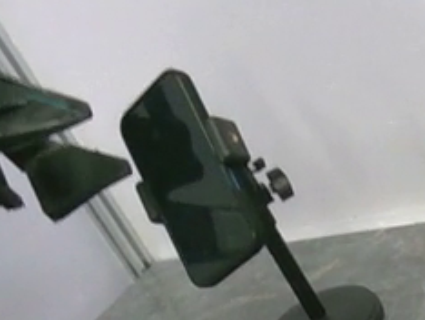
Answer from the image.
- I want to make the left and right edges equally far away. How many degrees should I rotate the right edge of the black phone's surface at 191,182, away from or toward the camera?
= Turn it away from the camera by 44°.
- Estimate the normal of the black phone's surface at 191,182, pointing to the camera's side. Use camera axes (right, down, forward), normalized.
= x=-0.67, y=-0.01, z=-0.74
